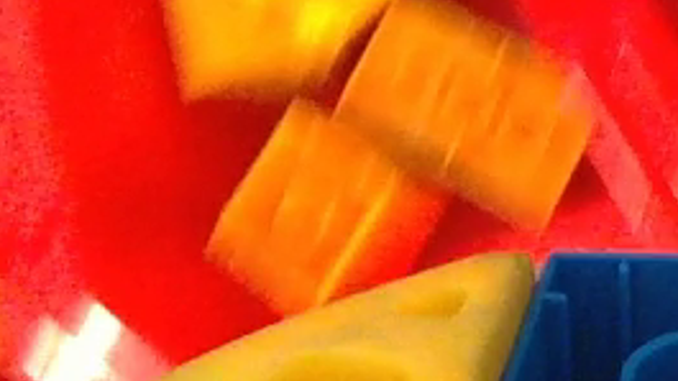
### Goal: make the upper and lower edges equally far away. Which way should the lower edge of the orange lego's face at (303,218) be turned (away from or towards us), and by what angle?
turn it away from us by 2 degrees

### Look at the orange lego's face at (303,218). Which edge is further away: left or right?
the left edge

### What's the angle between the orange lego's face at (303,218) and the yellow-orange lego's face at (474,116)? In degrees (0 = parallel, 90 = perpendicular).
7 degrees

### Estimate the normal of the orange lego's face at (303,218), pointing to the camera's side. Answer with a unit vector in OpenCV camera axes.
(-0.42, -0.05, -0.90)

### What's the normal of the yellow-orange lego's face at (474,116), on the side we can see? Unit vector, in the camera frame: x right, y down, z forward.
(-0.52, -0.06, -0.85)

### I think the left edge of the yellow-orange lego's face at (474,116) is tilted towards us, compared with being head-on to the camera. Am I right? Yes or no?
no

